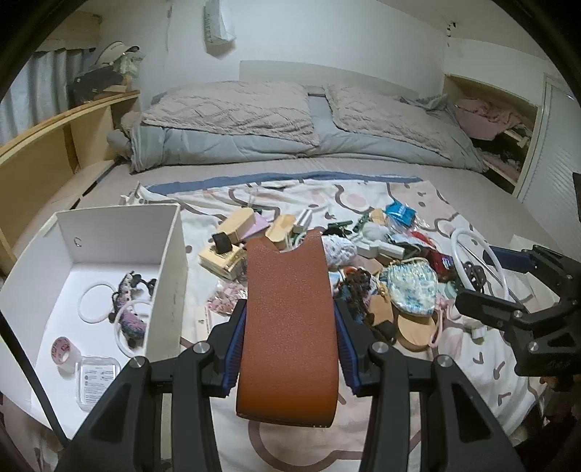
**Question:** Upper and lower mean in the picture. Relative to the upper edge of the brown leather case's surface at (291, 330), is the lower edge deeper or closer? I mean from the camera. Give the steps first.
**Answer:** Normal (right, down, forward): x=0.02, y=-0.68, z=-0.74
Result: closer

